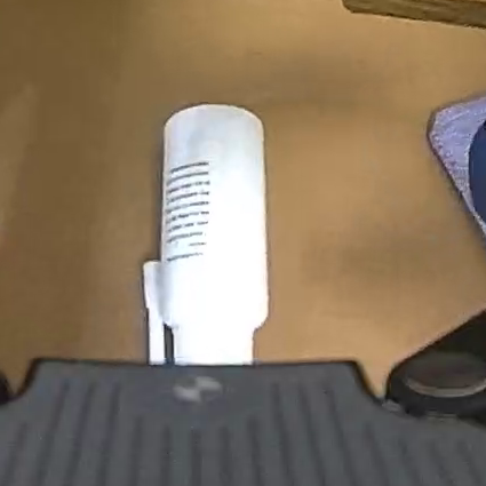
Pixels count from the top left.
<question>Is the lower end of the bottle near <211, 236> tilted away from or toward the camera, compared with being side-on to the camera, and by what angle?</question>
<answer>11° toward the camera</answer>
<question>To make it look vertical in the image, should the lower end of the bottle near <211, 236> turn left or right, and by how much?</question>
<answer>Turn it 2° right</answer>
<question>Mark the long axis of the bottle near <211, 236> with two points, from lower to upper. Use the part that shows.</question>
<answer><206, 367> and <216, 104></answer>
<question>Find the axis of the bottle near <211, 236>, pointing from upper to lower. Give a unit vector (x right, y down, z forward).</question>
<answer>x=-0.02, y=0.98, z=-0.18</answer>
